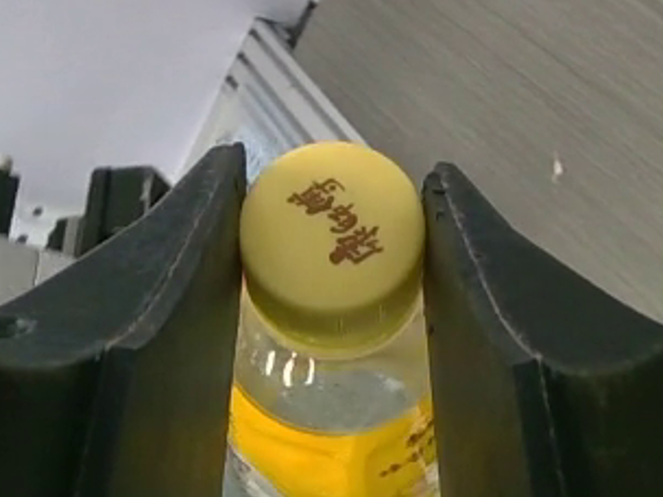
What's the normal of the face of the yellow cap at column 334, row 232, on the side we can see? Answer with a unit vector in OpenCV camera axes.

[0.01, -0.33, -0.94]

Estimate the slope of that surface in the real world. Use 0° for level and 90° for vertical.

52°

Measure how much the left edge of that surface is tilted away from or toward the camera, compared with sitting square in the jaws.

1° toward

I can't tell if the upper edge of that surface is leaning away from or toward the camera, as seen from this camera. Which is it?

away

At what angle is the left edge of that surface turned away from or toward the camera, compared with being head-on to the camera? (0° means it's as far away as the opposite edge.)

1° toward

